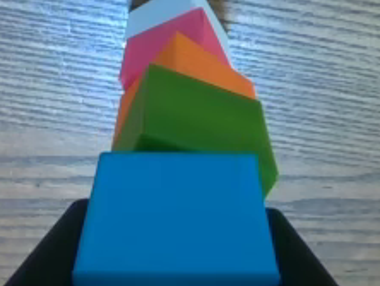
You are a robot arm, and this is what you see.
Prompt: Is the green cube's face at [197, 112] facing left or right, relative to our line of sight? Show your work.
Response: Normal (right, down, forward): [0.35, -0.63, -0.69]
Result: right

